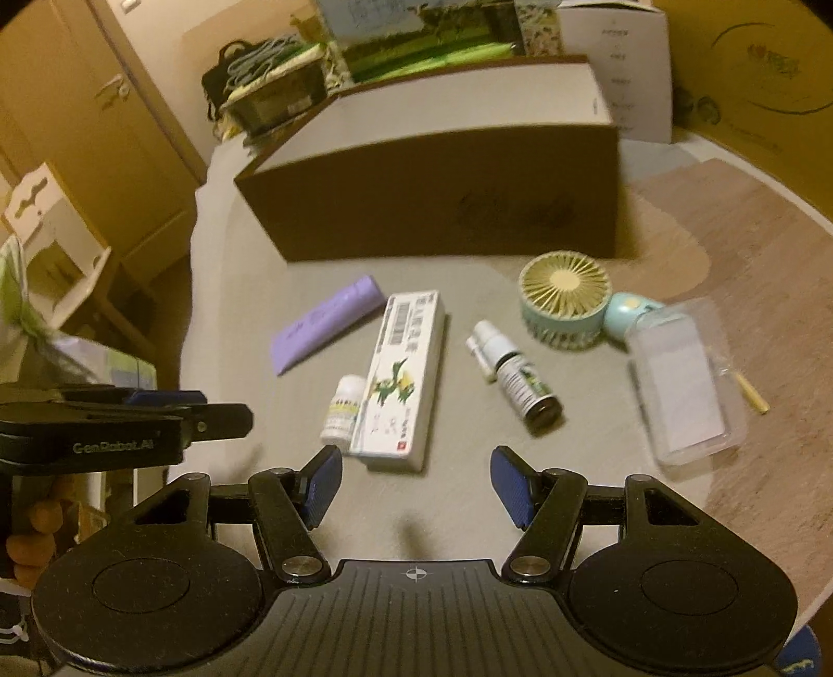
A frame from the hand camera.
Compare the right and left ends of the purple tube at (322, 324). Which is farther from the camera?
left
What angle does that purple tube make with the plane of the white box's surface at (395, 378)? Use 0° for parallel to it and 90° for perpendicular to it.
9 degrees
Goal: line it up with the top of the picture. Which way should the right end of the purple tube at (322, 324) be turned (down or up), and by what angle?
turn it 35 degrees down
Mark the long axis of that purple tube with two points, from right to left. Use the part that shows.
(378, 286) and (268, 363)
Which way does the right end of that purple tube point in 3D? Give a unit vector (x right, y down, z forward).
(0.84, -0.53, -0.10)
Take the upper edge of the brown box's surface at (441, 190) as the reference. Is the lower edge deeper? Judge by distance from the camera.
yes
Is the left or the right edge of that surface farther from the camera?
left
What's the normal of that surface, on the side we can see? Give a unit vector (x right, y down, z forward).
(-0.28, 0.80, -0.53)
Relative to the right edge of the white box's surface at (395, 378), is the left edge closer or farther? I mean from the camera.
farther
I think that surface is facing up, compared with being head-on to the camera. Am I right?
yes
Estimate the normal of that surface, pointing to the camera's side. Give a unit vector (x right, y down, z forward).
(-0.28, -0.60, -0.75)
